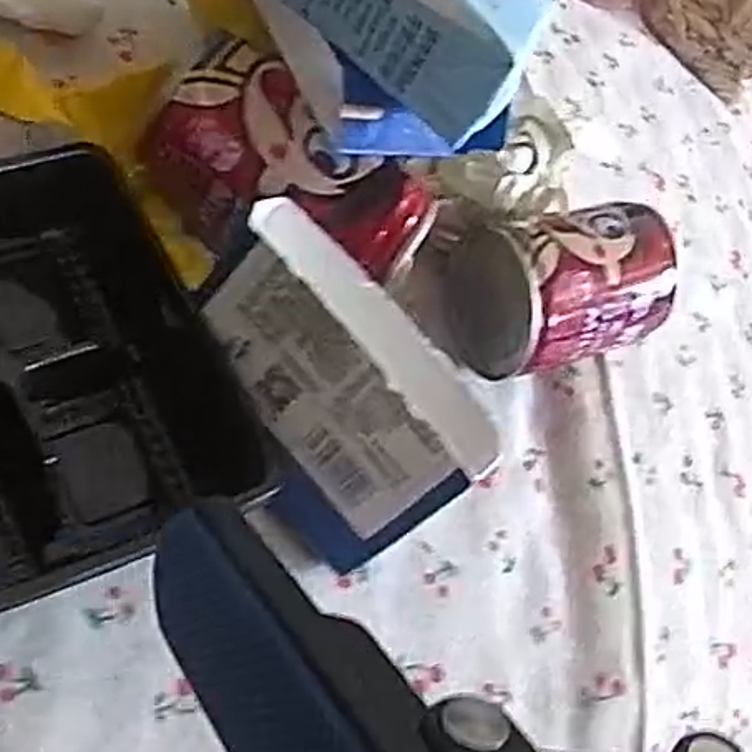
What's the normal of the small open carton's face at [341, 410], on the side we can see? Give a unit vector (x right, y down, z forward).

[-0.35, 0.41, -0.84]

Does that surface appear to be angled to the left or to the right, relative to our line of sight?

Left

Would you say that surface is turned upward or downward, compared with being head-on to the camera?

Down

